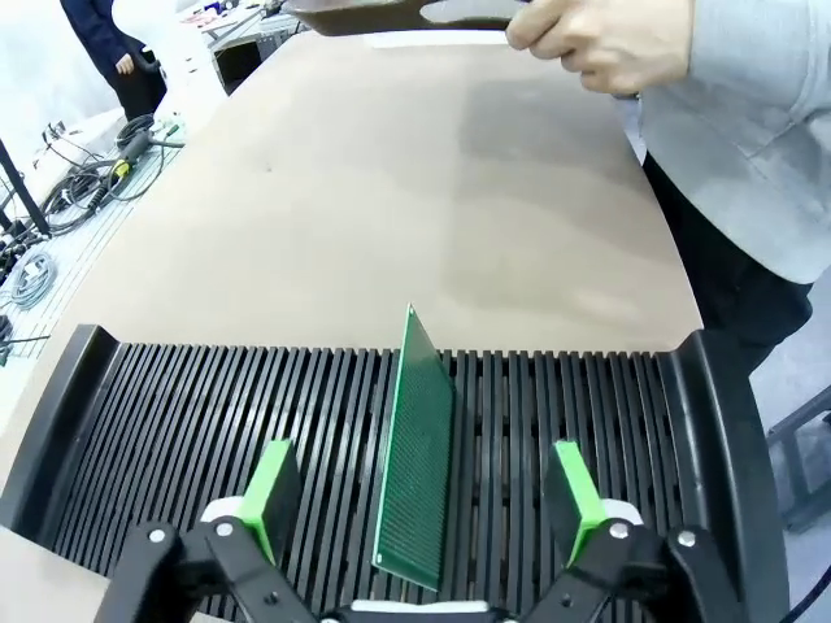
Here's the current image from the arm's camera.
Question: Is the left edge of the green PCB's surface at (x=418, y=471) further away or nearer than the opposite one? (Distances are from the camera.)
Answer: nearer

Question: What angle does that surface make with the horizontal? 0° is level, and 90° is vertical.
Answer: 78°

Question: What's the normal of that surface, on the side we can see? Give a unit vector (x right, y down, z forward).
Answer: (0.94, -0.13, -0.30)

